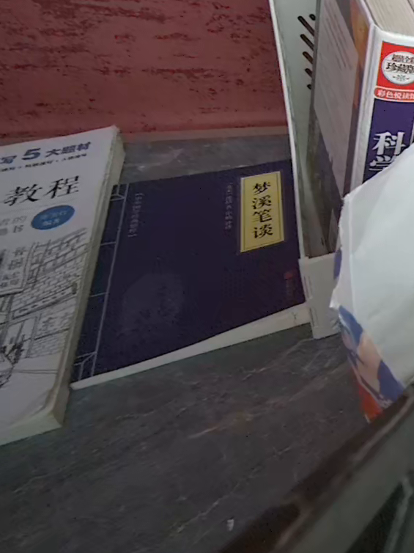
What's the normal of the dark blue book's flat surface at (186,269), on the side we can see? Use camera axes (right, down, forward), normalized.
[-0.26, -0.63, -0.73]

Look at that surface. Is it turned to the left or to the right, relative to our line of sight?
Left

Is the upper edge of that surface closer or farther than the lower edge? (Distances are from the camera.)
Farther

